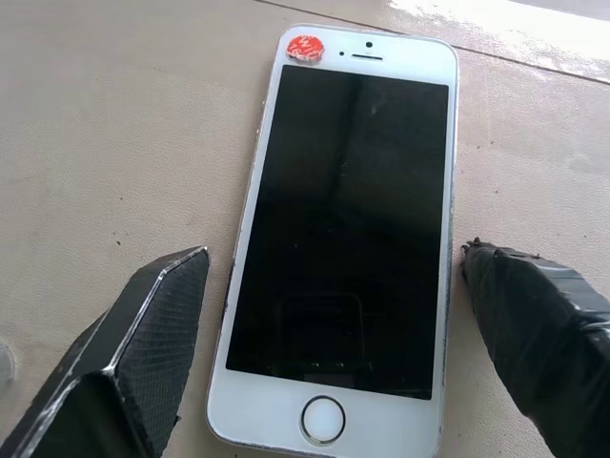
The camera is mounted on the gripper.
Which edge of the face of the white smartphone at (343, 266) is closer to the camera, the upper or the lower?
The lower edge
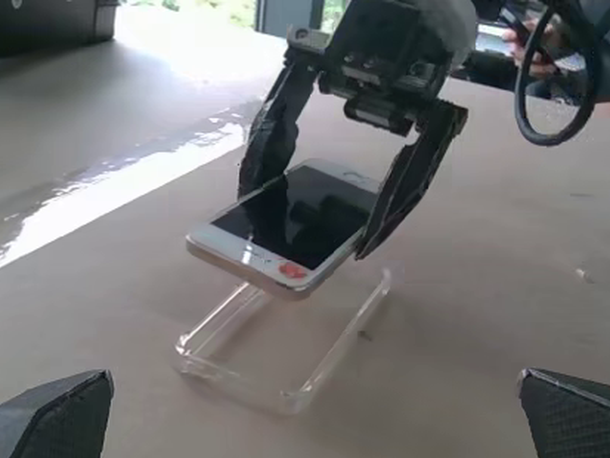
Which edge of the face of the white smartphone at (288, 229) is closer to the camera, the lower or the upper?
The lower edge
